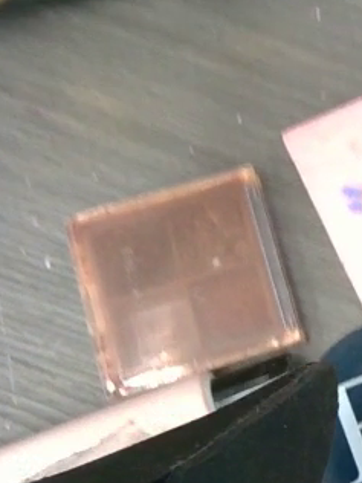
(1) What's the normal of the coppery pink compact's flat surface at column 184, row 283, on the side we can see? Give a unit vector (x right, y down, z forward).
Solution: [-0.37, -0.23, -0.90]
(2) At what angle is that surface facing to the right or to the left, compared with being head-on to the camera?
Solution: To the left by 22 degrees.
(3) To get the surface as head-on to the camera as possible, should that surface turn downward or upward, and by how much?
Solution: Turn it downward by 11 degrees.
